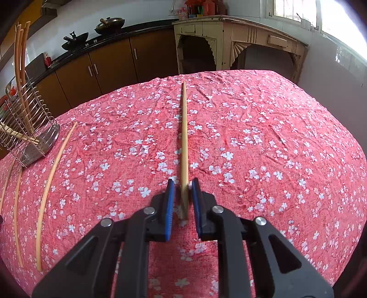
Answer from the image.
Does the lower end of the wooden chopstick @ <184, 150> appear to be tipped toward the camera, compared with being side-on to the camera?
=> Yes
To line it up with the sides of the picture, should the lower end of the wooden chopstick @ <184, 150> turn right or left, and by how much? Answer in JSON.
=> {"turn": "none", "degrees": 0}
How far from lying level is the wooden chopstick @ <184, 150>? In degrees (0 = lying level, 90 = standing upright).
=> 1°
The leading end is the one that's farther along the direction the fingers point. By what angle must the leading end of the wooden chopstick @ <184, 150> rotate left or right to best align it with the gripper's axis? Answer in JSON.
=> {"turn": "none", "degrees": 0}
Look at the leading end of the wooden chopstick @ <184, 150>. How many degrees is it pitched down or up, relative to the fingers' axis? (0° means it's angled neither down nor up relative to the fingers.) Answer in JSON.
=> {"direction": "up", "degrees": 35}
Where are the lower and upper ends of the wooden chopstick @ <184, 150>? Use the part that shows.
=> <184, 218> and <184, 81>
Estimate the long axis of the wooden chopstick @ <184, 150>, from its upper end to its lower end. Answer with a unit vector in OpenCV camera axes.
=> [-0.01, 0.76, -0.65]
